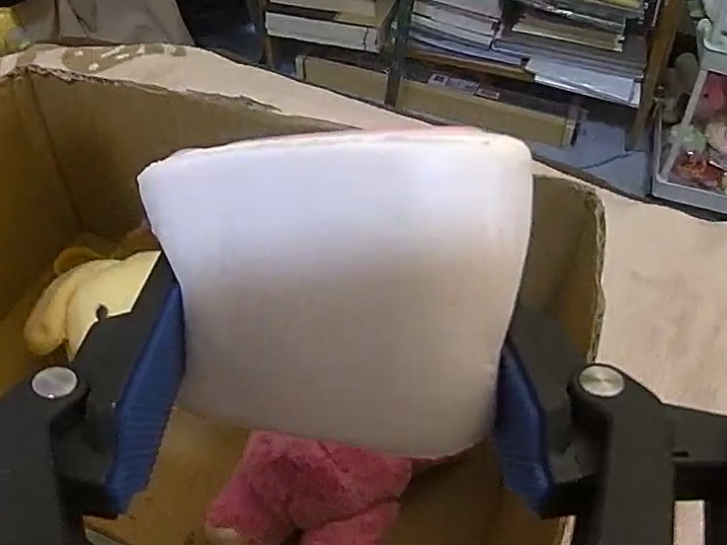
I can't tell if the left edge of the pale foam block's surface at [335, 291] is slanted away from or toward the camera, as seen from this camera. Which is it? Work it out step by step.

Normal (right, down, forward): x=-0.27, y=0.27, z=-0.93
Result: Away.

